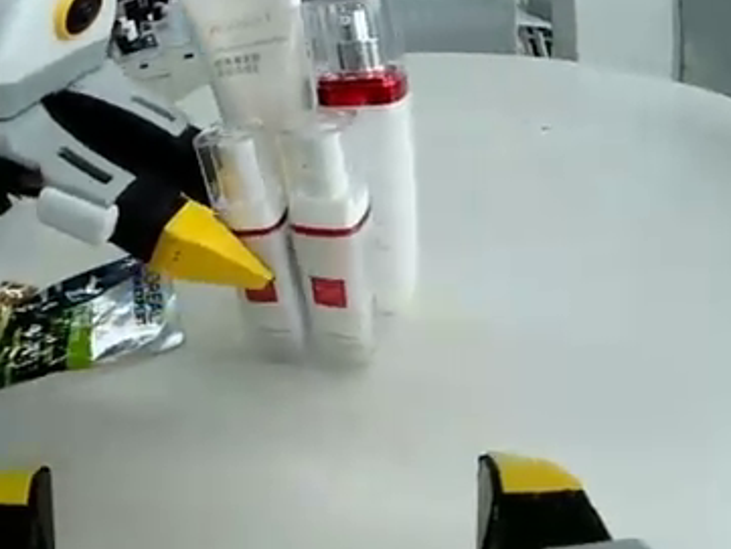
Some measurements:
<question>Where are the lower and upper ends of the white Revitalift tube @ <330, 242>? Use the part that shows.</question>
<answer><344, 364> and <312, 122></answer>
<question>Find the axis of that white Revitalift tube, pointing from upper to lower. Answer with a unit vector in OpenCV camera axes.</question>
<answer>[0.07, 0.86, 0.51]</answer>
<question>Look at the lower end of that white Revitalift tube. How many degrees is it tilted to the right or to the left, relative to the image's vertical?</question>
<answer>7 deg right</answer>
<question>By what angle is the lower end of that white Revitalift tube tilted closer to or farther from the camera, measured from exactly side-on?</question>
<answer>28 deg farther</answer>
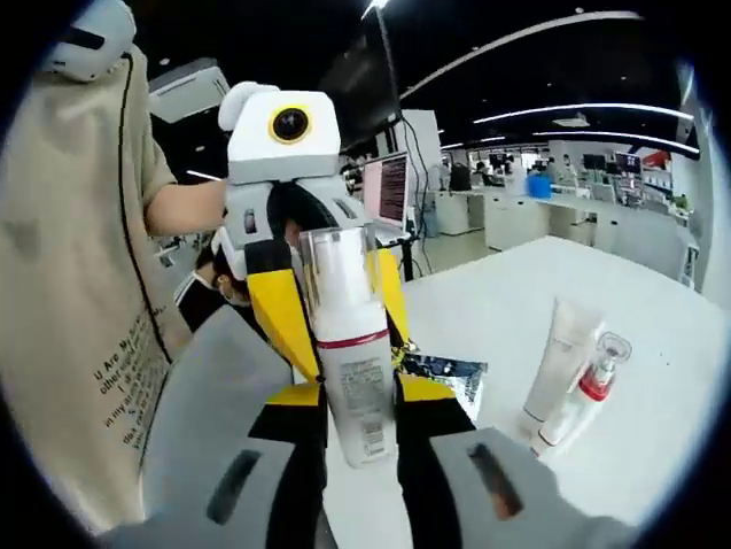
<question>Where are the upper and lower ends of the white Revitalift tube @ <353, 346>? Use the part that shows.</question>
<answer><333, 227> and <377, 463></answer>
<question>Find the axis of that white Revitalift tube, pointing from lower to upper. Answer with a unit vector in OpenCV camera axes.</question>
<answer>[-0.16, -0.99, -0.07]</answer>
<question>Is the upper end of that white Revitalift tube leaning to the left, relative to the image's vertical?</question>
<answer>Yes</answer>
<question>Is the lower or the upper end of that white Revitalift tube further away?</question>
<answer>Lower</answer>
